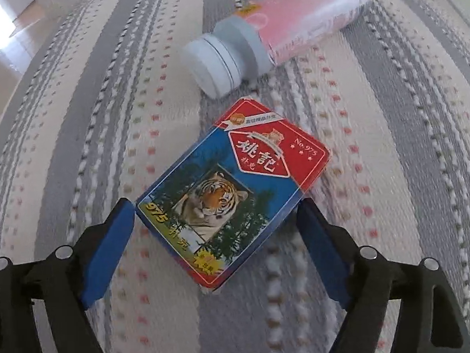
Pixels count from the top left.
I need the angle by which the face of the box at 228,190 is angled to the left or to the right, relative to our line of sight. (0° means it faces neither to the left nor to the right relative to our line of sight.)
to the left by 5°

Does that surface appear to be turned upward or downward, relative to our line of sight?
upward

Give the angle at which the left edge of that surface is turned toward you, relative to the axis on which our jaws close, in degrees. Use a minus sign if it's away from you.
-7

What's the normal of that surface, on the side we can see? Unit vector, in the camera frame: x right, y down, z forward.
[-0.06, -0.36, -0.93]

